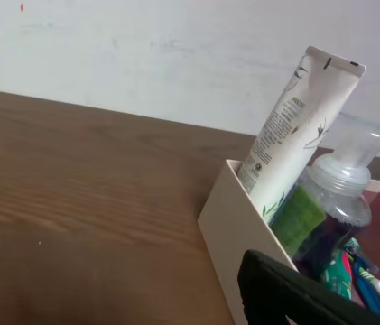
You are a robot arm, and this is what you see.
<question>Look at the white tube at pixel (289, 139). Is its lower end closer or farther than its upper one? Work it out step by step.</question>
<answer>Ends: lower (248, 213); upper (337, 51)
Axis, upper to lower (right, down, forward): [-0.35, 0.88, 0.34]
Result: farther</answer>
